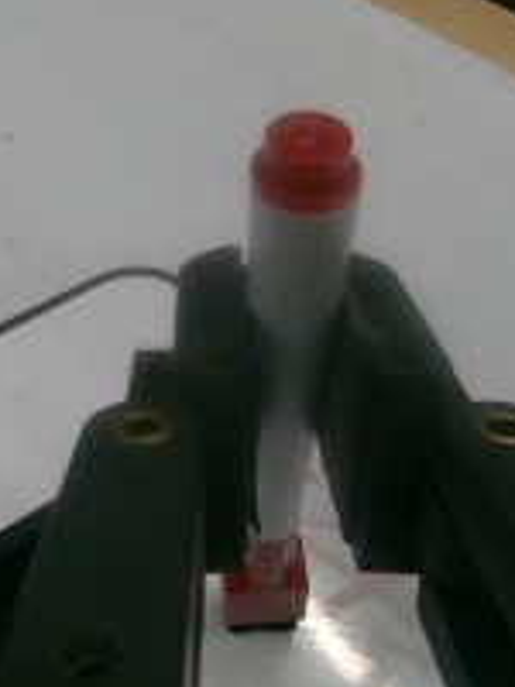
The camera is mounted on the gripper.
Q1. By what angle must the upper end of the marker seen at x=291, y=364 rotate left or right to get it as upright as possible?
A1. turn it 7° right

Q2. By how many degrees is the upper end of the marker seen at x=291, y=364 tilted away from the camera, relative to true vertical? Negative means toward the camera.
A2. 8

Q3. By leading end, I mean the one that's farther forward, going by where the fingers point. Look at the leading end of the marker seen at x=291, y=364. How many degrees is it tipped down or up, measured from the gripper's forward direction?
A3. 71° down

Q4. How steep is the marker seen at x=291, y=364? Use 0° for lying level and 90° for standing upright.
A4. 80°

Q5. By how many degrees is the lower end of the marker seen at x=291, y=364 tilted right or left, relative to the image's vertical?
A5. 4° left

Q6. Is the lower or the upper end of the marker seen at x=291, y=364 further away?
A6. the lower end

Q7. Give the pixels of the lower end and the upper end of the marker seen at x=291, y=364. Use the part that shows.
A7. x=271, y=632 and x=310, y=111

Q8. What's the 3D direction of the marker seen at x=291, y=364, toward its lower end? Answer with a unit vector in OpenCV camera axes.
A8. x=-0.03, y=0.76, z=0.65

